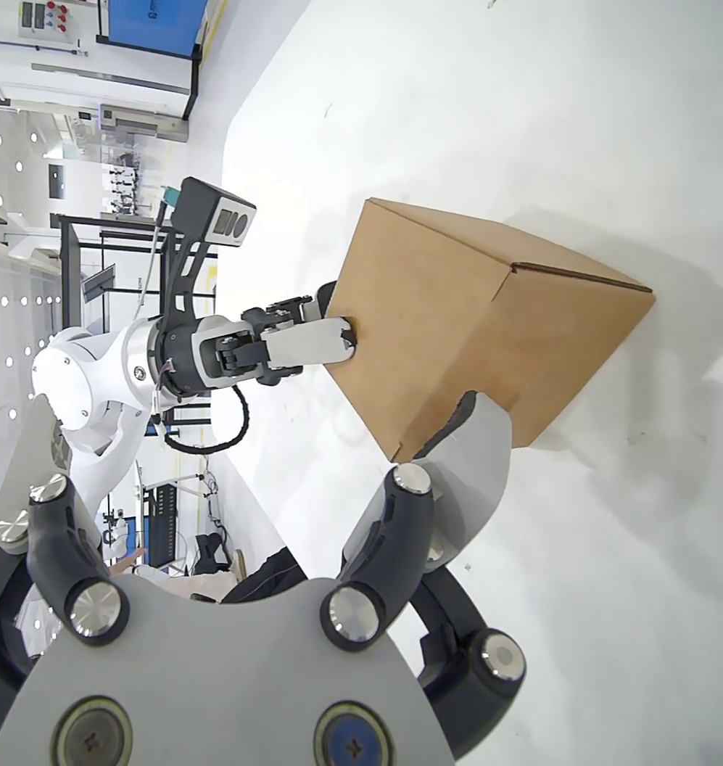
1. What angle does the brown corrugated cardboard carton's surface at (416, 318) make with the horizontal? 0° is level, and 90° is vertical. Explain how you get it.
Normal (right, down, forward): [-0.79, 0.09, -0.60]
Up: [-0.79, 0.02, -0.61]
Result: 4°
